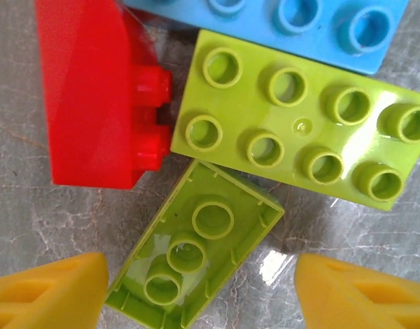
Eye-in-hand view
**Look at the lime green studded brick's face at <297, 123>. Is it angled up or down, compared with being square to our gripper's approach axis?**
Up.

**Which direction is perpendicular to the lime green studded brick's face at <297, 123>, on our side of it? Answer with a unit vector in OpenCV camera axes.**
x=0.00, y=0.27, z=-0.96

